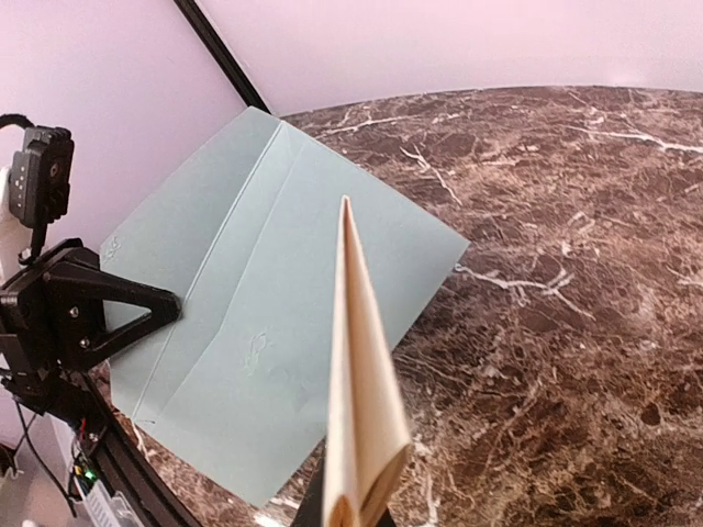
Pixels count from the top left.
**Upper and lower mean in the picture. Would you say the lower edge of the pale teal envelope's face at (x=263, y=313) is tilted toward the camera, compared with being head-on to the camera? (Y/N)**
N

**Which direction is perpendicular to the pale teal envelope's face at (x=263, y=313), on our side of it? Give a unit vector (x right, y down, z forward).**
x=-0.03, y=0.16, z=-0.99

